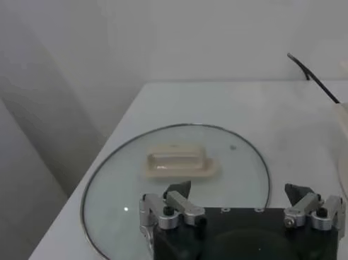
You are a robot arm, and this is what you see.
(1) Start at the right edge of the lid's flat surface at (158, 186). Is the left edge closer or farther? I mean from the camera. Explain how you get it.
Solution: Normal (right, down, forward): [-0.14, -0.78, -0.61]
Result: Farther.
